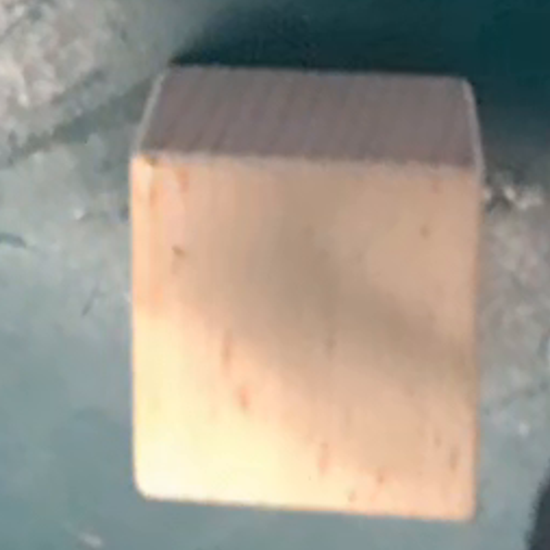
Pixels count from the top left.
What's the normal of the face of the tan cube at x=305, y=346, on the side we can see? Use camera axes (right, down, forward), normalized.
(-0.06, 0.46, -0.88)

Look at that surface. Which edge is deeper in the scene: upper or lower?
Lower.

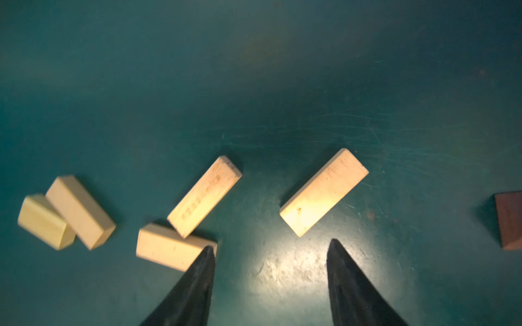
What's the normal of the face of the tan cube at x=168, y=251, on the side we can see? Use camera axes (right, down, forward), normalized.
(-0.15, 0.07, -0.99)

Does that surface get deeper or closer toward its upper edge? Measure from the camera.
Closer.

